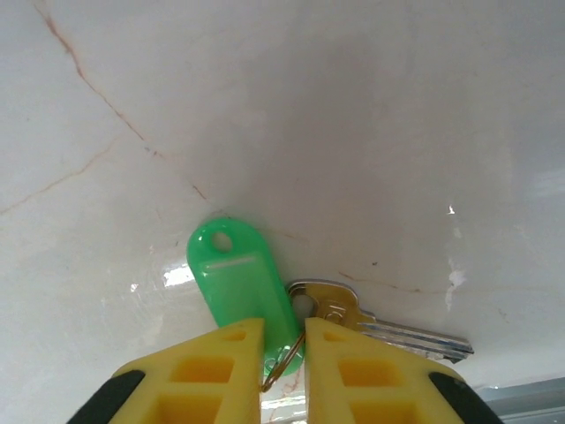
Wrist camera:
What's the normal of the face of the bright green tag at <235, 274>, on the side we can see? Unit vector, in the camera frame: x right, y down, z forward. x=-0.06, y=0.25, z=-0.97
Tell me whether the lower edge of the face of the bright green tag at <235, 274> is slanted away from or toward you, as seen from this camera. Away.
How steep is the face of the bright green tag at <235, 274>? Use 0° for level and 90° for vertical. 4°.
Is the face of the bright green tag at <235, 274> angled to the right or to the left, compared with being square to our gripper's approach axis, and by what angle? 3° left.
